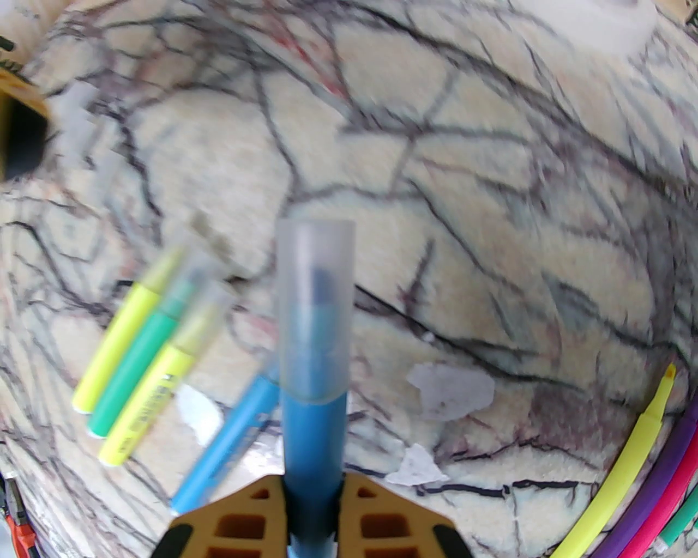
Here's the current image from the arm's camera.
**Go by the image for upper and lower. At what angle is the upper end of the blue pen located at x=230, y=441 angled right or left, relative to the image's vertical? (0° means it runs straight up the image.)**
35 degrees right.

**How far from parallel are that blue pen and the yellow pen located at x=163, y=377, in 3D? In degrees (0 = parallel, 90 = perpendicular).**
6 degrees.

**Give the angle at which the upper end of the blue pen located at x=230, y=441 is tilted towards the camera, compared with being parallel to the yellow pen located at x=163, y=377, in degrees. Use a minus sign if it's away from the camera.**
0

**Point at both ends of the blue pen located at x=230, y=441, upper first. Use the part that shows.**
x=284, y=362 and x=178, y=516

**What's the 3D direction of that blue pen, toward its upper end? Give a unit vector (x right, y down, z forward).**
[0.55, -0.83, 0.00]

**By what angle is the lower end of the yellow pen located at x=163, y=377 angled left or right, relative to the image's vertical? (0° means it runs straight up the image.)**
35 degrees left.

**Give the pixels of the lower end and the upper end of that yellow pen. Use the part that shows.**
x=104, y=465 and x=228, y=288

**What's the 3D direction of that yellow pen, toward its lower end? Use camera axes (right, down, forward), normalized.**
[-0.63, 0.77, 0.00]

